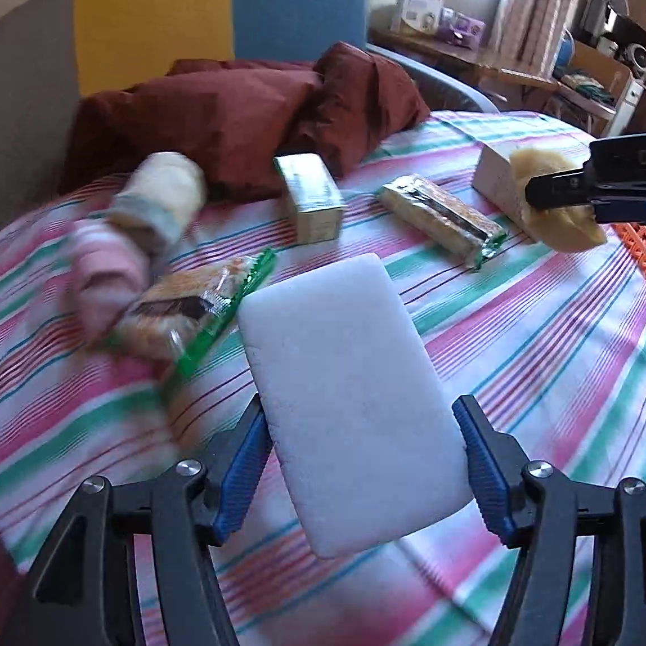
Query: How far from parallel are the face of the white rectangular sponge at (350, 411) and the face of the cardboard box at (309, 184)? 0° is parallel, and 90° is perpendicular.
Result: 13 deg.
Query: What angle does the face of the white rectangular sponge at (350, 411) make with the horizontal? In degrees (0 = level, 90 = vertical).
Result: 17 deg.
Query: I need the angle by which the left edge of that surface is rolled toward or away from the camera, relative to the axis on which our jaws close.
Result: 2 deg toward the camera.
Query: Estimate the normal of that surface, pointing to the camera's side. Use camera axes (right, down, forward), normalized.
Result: [-0.06, -0.33, -0.94]
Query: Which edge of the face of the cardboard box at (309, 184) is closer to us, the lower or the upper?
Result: The lower edge.
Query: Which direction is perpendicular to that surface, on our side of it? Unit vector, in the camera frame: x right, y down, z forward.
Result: [0.05, -0.51, -0.86]
